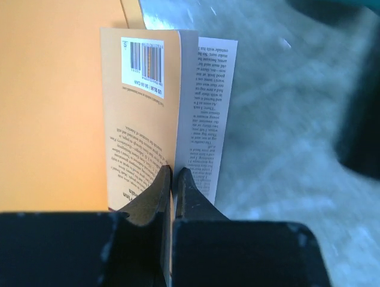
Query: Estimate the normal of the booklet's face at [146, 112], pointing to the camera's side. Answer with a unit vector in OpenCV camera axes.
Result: (-0.71, 0.19, -0.68)
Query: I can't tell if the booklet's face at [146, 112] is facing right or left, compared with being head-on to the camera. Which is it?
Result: left
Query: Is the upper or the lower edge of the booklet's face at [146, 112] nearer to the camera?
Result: the upper edge
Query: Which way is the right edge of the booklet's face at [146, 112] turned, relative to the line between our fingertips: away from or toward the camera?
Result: toward the camera
